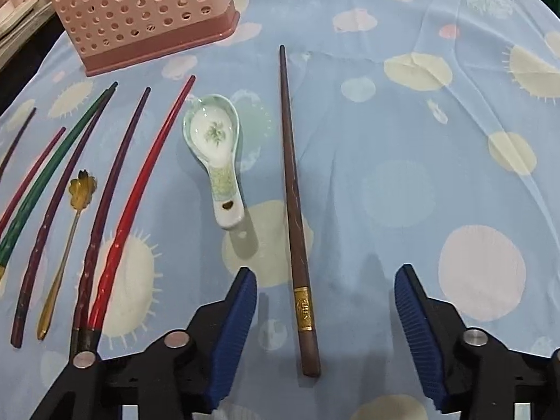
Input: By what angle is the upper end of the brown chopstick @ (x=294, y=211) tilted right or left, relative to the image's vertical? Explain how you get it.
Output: Ends: upper (x=281, y=44); lower (x=312, y=378)
Result: 5 degrees left
